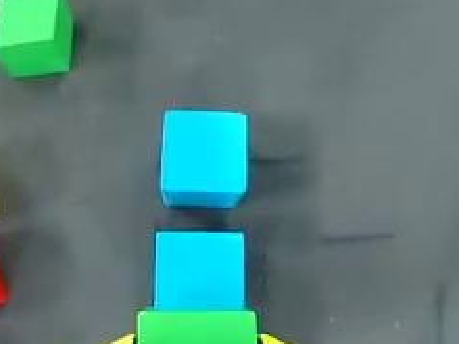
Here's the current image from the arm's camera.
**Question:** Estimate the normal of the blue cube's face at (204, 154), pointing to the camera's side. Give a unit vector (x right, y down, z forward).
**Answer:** (0.07, -0.24, -0.97)

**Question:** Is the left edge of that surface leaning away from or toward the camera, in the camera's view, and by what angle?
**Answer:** toward the camera by 1 degree

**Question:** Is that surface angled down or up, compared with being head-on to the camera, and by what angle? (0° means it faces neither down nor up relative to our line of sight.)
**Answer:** up by 16 degrees

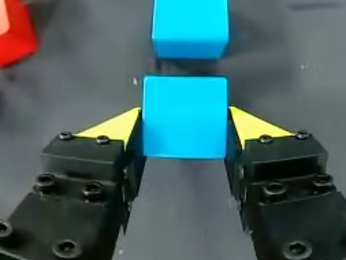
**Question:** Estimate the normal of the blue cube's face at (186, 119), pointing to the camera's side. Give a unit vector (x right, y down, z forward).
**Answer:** (-0.06, -0.01, -1.00)

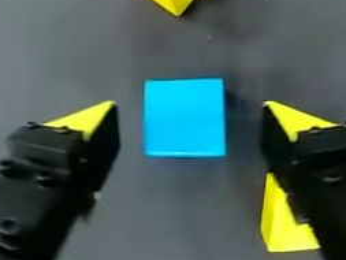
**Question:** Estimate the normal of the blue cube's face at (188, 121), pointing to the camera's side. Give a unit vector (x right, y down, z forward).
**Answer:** (-0.20, -0.03, -0.98)

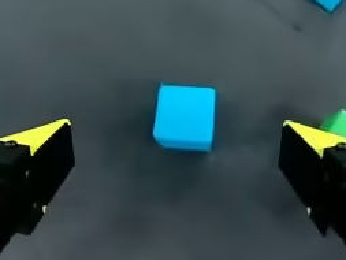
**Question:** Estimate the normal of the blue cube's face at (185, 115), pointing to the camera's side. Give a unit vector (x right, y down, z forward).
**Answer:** (-0.08, -0.21, -0.97)

